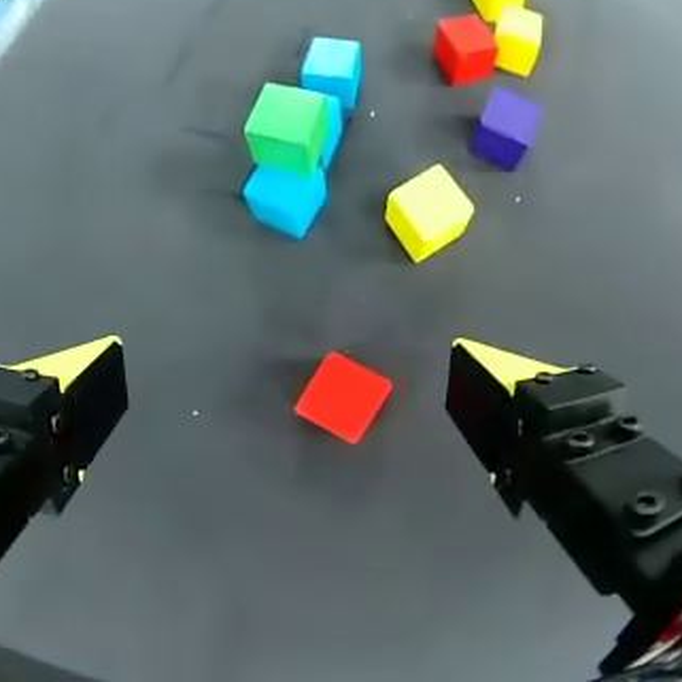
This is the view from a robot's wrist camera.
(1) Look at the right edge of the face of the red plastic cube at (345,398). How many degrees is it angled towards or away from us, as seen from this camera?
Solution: Towards by 1°.
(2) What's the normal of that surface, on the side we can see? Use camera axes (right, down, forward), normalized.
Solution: (-0.03, -0.15, -0.99)
